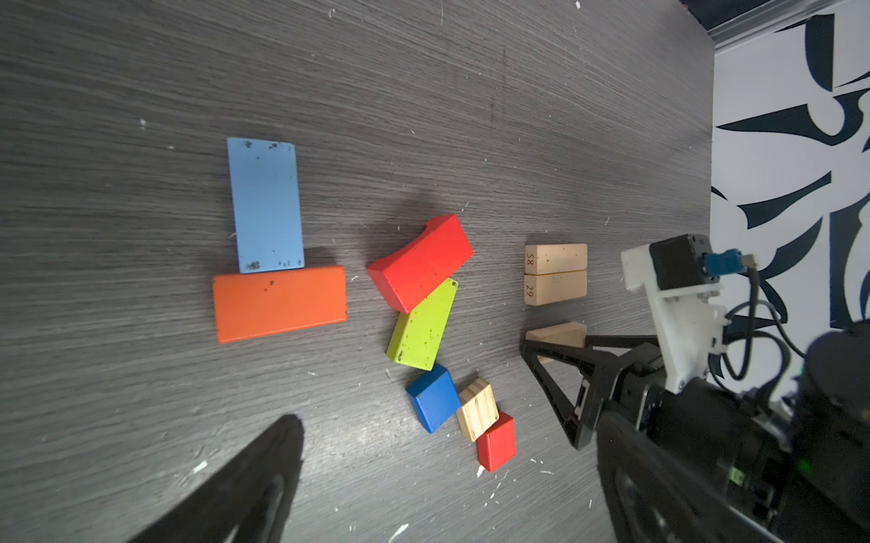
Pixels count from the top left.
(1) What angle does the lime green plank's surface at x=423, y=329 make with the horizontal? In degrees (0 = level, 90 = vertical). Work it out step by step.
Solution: Normal (right, down, forward): [0.53, 0.07, -0.85]
Up: [0.52, 0.05, -0.85]
Result: 1 degree
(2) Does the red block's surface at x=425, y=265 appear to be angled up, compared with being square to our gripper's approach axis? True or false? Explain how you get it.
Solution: Normal (right, down, forward): [0.52, 0.06, -0.85]
Fingers: [0.02, -0.48, 0.88]
Result: True
